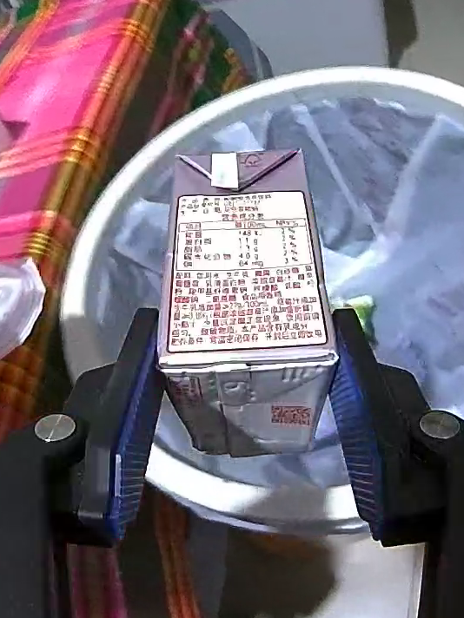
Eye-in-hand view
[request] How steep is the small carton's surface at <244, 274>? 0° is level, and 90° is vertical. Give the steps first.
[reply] Normal (right, down, forward): [-0.07, -0.52, -0.85]
Up: [-0.31, -0.50, -0.81]
Result: 14°
